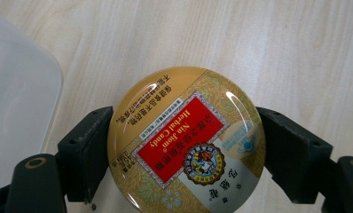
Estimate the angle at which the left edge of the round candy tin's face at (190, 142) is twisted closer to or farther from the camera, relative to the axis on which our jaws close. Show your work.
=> Normal (right, down, forward): x=0.04, y=-0.10, z=-0.99
Line between the fingertips: x=1.00, y=0.00, z=0.05
Result: farther by 1°
